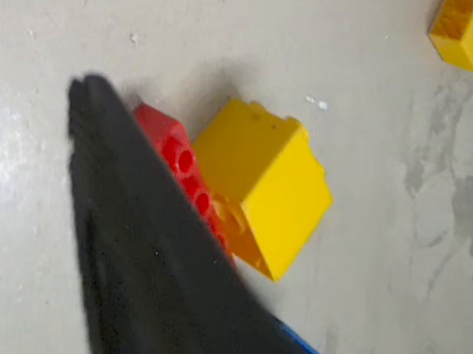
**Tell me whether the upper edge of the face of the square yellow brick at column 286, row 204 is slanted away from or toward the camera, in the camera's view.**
toward

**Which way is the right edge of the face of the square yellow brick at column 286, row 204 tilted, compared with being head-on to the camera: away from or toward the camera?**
away

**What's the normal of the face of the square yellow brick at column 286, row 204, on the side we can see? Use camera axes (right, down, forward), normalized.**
[0.72, 0.30, -0.63]

